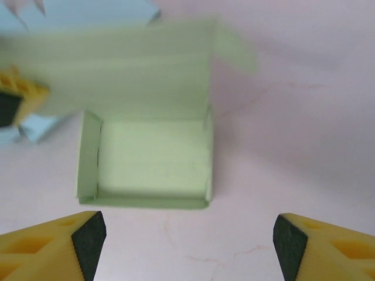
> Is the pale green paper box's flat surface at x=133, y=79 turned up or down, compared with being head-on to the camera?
down
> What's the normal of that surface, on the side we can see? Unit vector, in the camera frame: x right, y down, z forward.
x=0.01, y=0.98, z=-0.20
